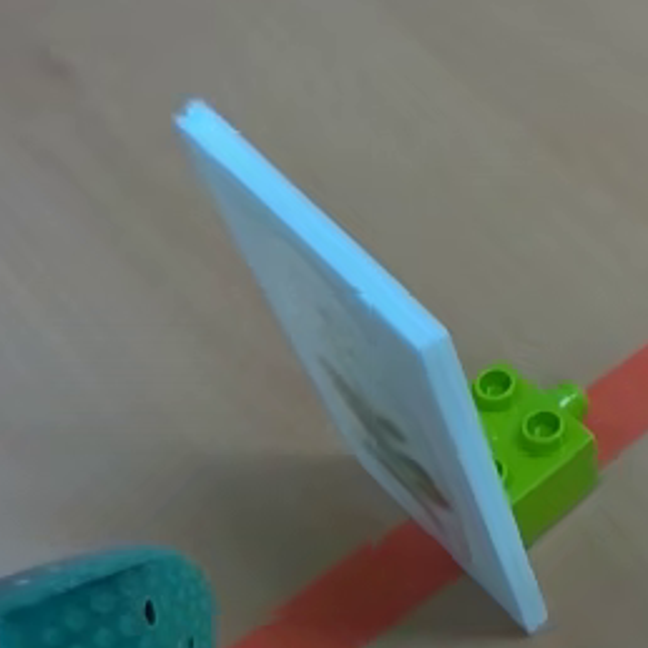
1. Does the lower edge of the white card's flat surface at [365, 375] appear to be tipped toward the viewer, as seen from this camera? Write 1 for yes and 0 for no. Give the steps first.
Normal (right, down, forward): x=-0.80, y=0.56, z=-0.20
Result: 0
